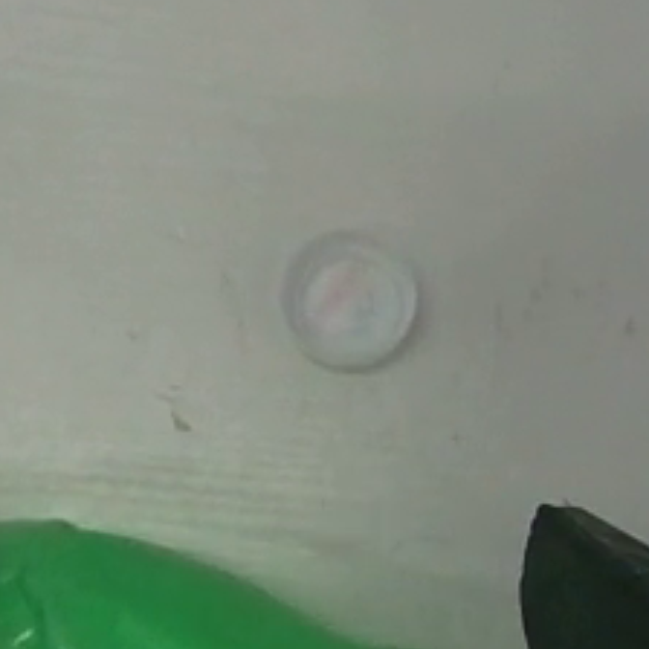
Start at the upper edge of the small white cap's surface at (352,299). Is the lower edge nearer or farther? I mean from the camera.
nearer
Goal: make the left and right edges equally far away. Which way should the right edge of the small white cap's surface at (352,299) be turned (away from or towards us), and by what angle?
turn it 2° away from us
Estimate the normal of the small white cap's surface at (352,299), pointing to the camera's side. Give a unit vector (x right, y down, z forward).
[-0.05, -0.19, -0.98]
